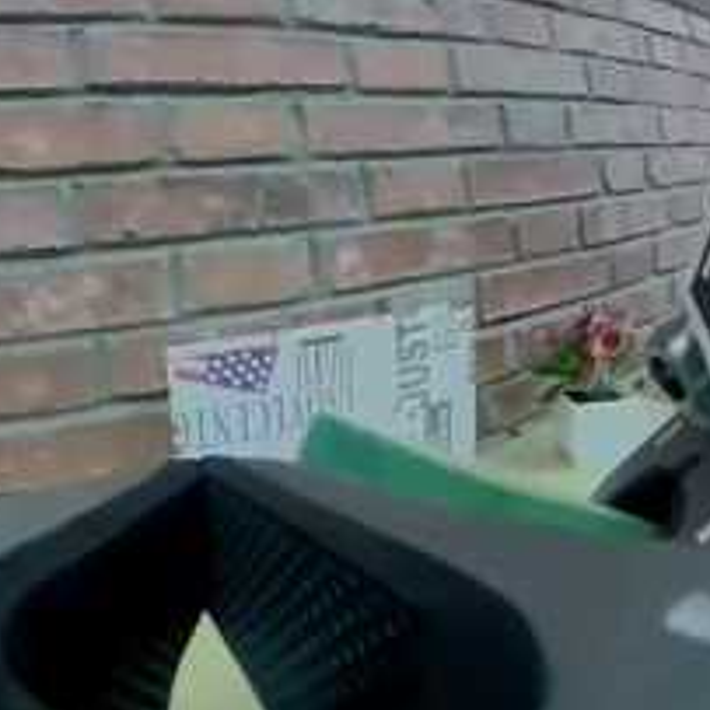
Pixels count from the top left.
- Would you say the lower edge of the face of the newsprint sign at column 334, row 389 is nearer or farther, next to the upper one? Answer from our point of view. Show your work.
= Normal (right, down, forward): (0.48, 0.21, -0.85)
Result: Farther.
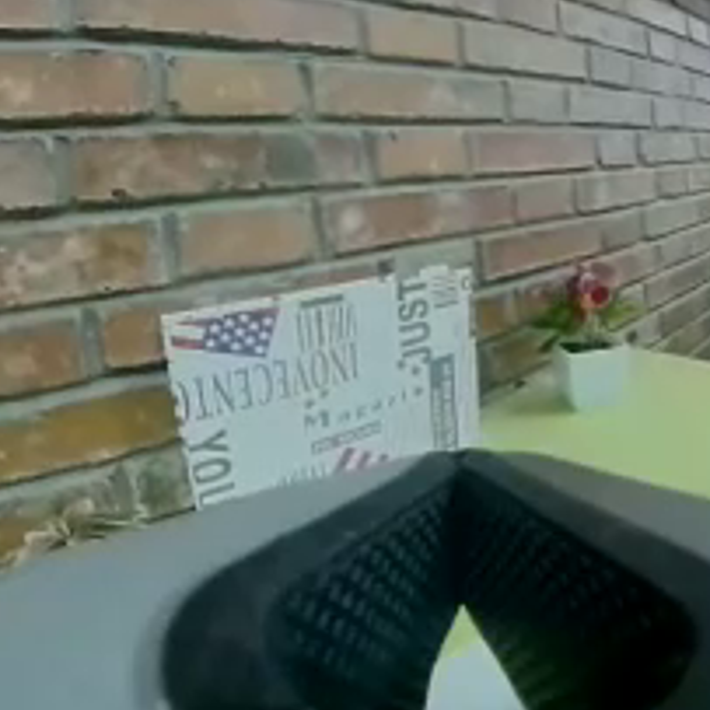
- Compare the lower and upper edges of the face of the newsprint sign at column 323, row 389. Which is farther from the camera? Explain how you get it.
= Normal (right, down, forward): (0.45, 0.25, -0.86)
Result: The lower edge.
